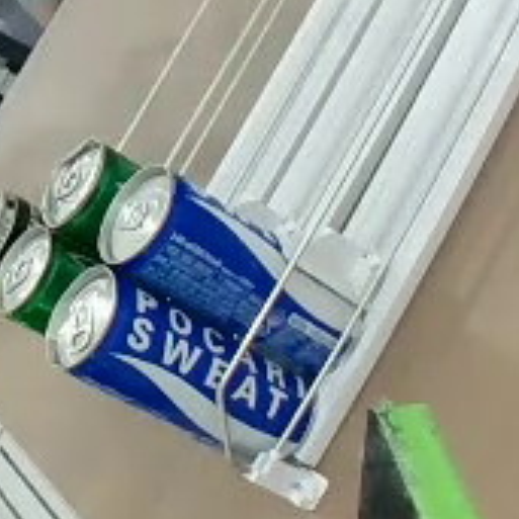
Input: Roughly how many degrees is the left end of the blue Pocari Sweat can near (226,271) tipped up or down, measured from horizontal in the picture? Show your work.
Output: Ends: left (113,200); right (338,342)
Result: 32 degrees up.
